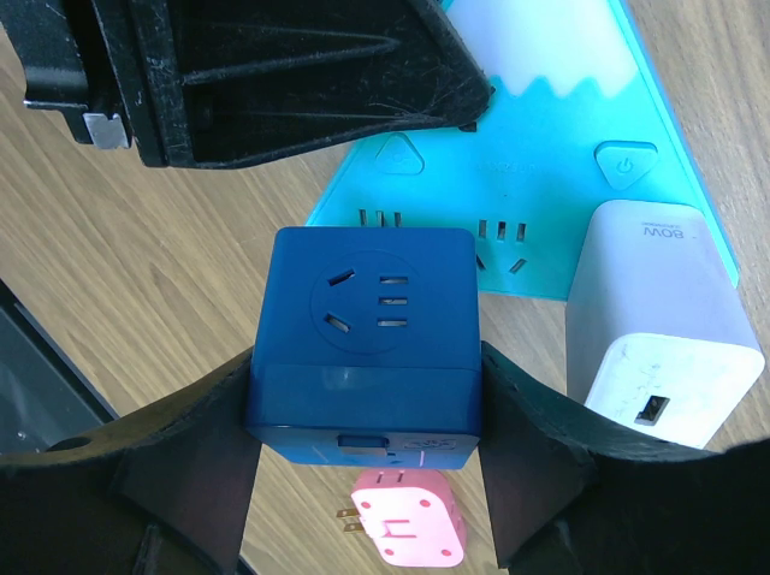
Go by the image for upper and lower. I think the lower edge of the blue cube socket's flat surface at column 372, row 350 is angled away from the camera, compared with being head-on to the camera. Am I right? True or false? False
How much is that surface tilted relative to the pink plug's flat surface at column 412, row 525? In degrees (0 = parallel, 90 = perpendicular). 56°
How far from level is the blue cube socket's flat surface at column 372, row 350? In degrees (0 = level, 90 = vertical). 56°
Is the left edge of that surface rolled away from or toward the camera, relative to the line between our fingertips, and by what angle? Away by 1°
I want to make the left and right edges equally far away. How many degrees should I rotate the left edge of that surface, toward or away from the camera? Turn it toward the camera by 3°
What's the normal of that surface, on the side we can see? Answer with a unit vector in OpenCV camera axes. [-0.03, -0.48, -0.88]
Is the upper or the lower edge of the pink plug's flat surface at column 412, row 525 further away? Lower
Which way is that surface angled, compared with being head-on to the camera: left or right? Left
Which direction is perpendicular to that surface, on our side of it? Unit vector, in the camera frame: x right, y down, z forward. [-0.25, 0.44, -0.87]
